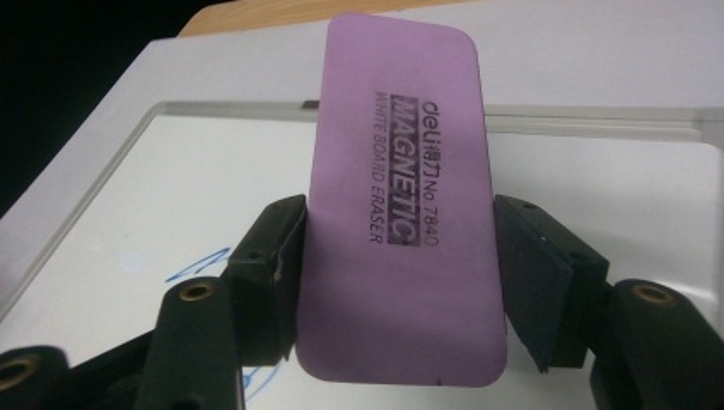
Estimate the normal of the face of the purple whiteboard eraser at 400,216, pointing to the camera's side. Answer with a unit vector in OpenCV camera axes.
x=0.06, y=-0.31, z=-0.95
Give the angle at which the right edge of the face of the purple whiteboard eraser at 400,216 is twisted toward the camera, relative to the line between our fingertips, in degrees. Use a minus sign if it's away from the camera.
-3
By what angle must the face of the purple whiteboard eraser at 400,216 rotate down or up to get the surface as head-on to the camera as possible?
Turn it 16 deg down.
